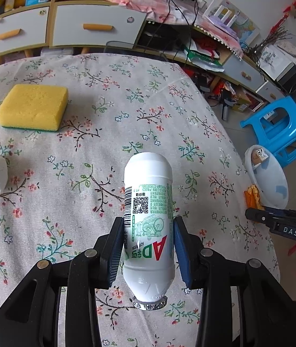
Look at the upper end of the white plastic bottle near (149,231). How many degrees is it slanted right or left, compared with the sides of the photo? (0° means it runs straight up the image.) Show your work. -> Ends: upper (148,152); lower (149,309)
Result: 0°
